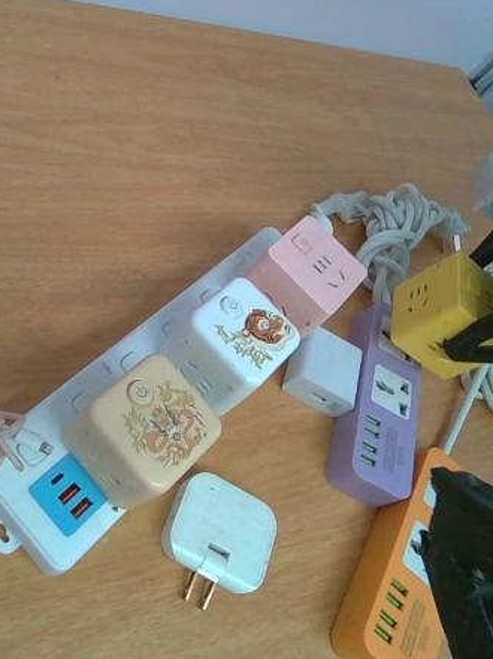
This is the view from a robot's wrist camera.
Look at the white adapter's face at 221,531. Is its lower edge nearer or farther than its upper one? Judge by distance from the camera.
Nearer
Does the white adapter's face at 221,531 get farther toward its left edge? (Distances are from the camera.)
No
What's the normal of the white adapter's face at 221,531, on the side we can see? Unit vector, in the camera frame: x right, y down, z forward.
[0.46, -0.44, -0.77]
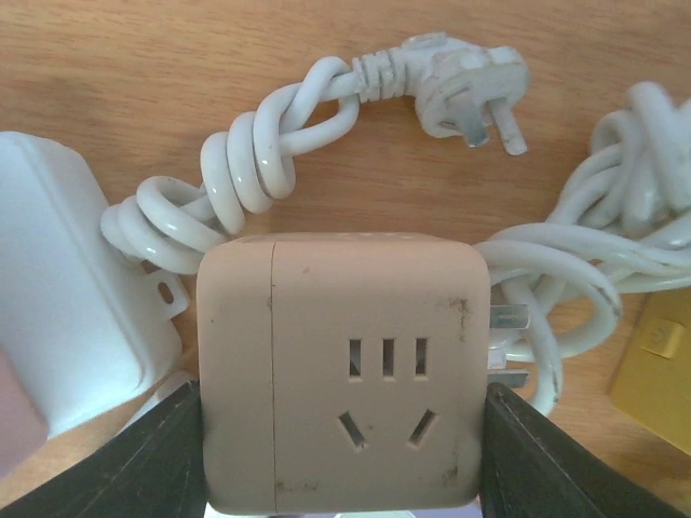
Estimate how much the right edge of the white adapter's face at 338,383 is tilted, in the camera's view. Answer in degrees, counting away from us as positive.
1
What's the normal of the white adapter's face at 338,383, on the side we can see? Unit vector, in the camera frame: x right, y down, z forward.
[0.04, 0.01, -1.00]
